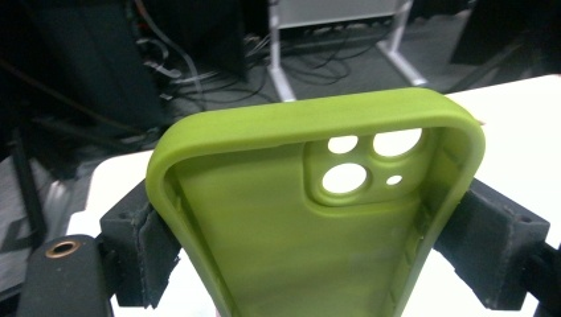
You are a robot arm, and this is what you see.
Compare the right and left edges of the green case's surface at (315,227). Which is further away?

Right

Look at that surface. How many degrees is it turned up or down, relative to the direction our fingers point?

17 deg down

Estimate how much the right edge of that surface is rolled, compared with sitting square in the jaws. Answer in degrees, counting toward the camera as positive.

-6

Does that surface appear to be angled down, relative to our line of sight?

Yes

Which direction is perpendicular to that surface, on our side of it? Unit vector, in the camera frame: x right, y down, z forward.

(0.10, 0.56, -0.82)

